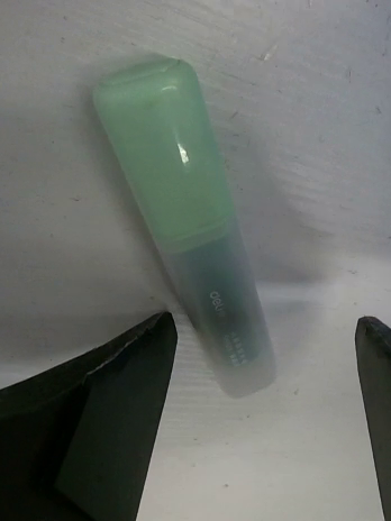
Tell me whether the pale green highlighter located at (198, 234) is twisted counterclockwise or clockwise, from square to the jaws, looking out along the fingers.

CCW.

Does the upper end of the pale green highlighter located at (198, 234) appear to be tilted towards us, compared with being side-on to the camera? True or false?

True.

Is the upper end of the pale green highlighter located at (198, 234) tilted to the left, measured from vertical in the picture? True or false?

True.

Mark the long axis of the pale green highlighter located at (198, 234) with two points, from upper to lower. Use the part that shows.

(134, 61) and (257, 390)

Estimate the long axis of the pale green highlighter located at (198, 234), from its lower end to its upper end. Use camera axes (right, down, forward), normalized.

(-0.29, -0.74, -0.61)

